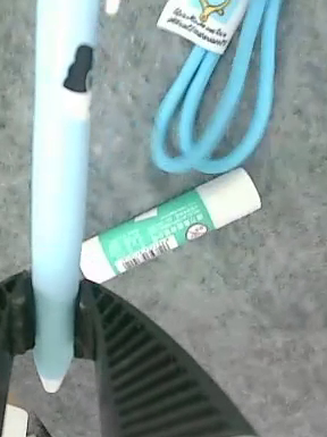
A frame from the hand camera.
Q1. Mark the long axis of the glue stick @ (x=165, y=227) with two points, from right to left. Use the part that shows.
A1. (x=255, y=184) and (x=80, y=269)

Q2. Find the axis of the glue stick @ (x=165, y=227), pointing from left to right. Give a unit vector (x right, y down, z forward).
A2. (0.90, -0.44, 0.01)

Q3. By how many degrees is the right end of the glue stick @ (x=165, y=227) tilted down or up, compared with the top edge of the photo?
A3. up by 26 deg

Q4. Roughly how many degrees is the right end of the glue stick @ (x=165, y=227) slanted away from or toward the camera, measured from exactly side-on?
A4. 0 deg

